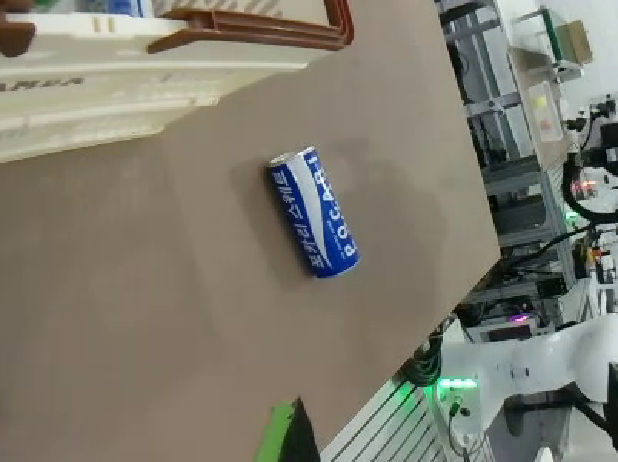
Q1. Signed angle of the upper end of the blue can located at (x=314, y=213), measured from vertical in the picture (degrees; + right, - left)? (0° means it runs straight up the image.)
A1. -21

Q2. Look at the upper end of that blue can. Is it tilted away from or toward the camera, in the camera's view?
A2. Toward.

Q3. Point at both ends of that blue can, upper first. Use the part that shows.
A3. (x=290, y=151) and (x=338, y=274)

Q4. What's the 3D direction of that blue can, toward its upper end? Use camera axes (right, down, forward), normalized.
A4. [-0.37, -0.90, -0.24]

